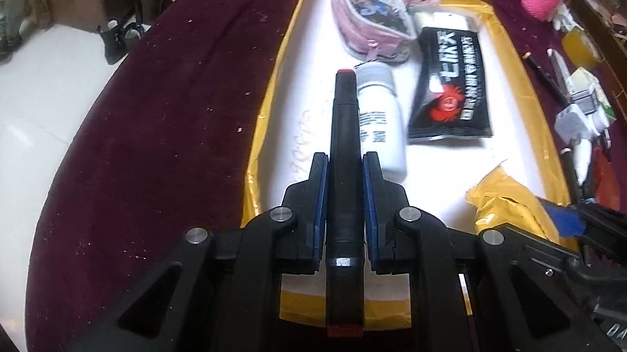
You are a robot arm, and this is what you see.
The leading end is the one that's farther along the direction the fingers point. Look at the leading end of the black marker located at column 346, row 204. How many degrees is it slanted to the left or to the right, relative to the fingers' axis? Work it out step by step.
Ends: upper column 346, row 69; lower column 345, row 337
Axis, lower to upper (right, down, forward): [0.08, -0.87, 0.48]
Fingers: [0.08, -0.55, 0.83]
Result: to the right by 1 degree
